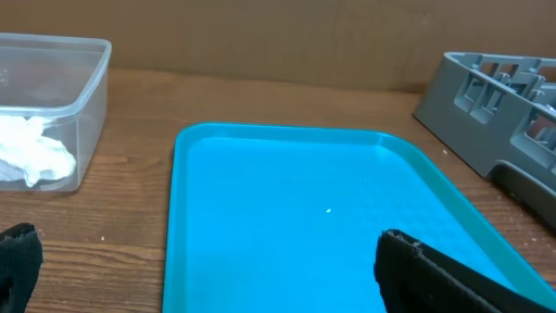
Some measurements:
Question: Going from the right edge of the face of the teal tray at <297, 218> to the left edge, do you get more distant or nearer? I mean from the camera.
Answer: nearer

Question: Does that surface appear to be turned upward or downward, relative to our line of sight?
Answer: up

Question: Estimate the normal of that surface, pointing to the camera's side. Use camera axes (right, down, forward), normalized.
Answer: x=0.19, y=-0.80, z=-0.56

